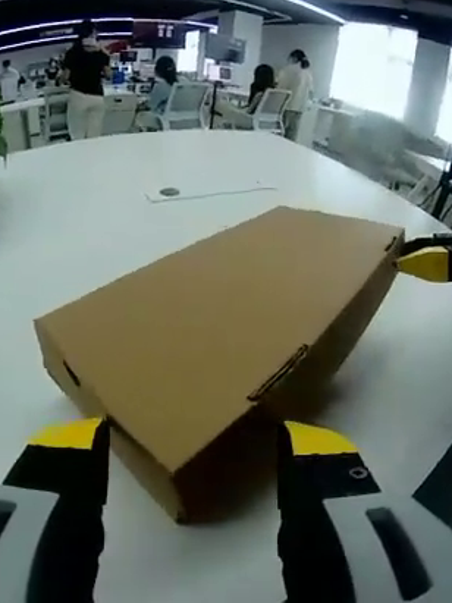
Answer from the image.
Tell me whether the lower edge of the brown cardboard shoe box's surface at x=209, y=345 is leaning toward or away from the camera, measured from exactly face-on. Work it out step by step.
Normal (right, down, forward): (0.00, -0.82, -0.58)
Result: Toward

